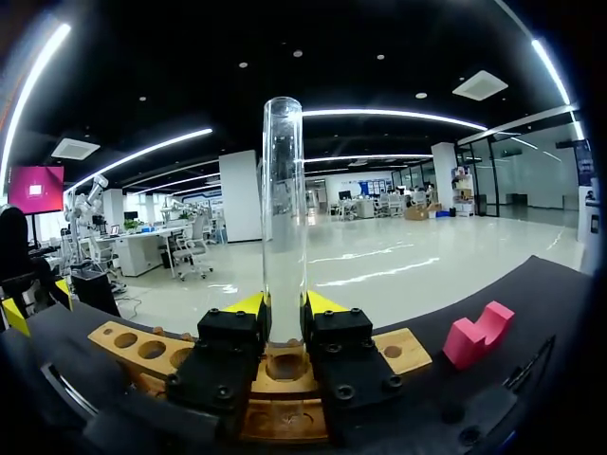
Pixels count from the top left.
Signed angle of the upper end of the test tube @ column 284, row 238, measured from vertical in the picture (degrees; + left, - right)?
1
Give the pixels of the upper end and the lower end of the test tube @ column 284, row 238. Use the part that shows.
column 283, row 97 and column 287, row 378
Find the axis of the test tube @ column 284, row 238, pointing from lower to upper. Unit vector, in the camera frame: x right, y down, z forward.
x=-0.01, y=-1.00, z=-0.01
